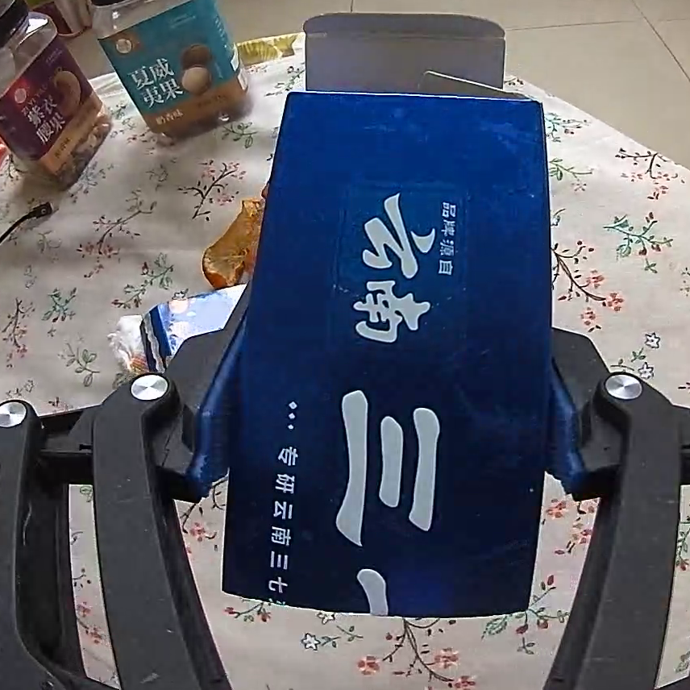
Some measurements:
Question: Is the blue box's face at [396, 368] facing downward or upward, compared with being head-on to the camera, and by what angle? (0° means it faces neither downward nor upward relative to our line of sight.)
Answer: Upward by 1°

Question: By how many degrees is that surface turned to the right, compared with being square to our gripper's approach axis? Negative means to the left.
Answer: -4

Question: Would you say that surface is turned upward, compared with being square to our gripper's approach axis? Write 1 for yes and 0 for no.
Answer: 1

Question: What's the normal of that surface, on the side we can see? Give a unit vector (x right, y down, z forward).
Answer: (-0.13, -0.07, -0.99)

